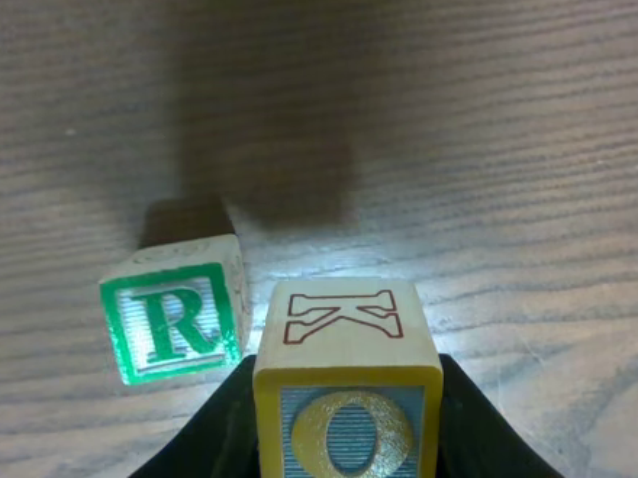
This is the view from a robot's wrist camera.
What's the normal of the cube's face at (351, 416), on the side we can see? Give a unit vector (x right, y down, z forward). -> x=0.01, y=0.32, z=-0.95
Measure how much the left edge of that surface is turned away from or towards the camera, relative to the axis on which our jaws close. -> 3° towards the camera
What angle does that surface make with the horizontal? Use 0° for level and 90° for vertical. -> 6°
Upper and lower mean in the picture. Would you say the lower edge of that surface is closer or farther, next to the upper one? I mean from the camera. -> Farther
